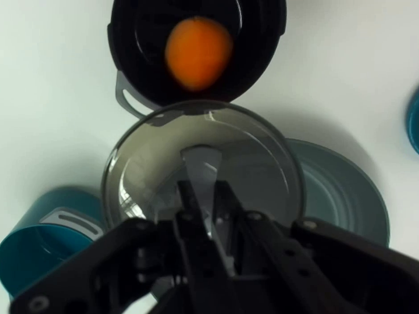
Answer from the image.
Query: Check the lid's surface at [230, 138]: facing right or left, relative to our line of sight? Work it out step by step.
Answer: Normal (right, down, forward): x=0.13, y=0.14, z=-0.98
Result: right
